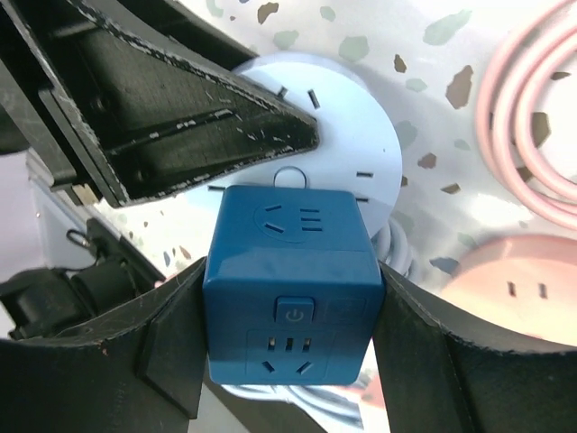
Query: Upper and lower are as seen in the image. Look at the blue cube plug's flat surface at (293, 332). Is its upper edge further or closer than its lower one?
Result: closer
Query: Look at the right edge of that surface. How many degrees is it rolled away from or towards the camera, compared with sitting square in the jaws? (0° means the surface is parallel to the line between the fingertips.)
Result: 3° away
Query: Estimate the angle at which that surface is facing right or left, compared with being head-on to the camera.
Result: 4° right
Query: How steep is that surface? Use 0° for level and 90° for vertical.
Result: 39°
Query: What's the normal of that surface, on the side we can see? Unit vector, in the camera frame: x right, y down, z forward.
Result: (0.03, 0.50, -0.86)
